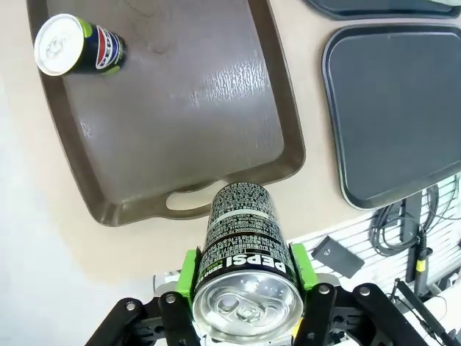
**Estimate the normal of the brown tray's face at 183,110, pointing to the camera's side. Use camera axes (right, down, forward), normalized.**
x=0.08, y=0.33, z=-0.94

